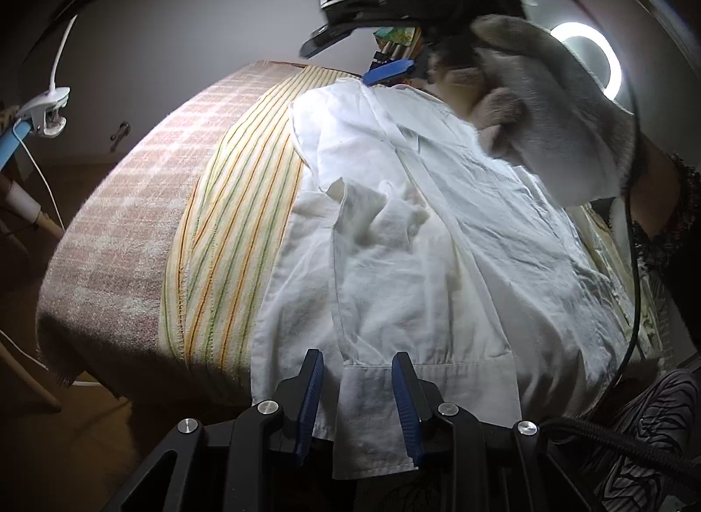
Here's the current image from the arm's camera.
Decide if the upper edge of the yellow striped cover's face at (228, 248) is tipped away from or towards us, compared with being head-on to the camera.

away from us

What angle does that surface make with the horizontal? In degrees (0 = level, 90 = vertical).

1°

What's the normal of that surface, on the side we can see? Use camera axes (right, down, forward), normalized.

x=0.25, y=-0.60, z=-0.76

